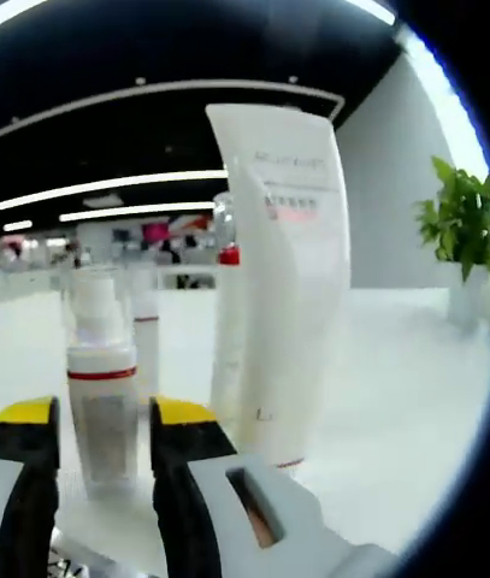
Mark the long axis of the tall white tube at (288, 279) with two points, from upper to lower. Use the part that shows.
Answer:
(252, 96) and (261, 463)
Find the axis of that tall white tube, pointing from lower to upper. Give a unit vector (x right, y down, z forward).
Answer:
[-0.02, -1.00, -0.09]
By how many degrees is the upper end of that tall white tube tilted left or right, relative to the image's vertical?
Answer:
1 degree left
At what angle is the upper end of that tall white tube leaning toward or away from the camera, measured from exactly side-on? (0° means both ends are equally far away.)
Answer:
5 degrees toward
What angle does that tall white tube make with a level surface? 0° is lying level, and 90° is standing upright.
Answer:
88 degrees
